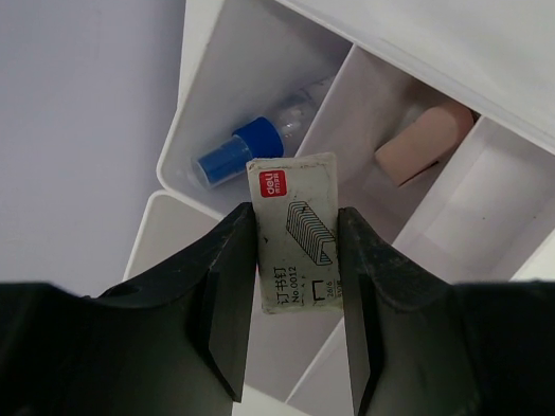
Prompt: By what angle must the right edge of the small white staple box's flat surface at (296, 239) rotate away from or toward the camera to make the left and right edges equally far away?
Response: Turn it 4 degrees away from the camera.

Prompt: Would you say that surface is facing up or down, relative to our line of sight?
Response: Down.

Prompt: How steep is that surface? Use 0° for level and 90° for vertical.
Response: 29 degrees.

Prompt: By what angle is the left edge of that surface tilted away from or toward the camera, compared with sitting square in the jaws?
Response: 1 degree away.

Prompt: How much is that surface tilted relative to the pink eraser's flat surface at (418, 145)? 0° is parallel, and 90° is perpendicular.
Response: 43 degrees.

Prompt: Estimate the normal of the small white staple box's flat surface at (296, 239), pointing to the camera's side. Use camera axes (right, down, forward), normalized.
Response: (-0.12, 0.16, -0.98)

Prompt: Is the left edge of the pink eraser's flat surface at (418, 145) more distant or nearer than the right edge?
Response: More distant.

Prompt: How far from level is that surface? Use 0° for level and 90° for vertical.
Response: 17 degrees.

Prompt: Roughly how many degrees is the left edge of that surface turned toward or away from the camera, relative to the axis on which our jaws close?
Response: 39 degrees away.

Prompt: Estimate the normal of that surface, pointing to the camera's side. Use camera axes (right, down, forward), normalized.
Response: (-0.69, 0.40, -0.60)

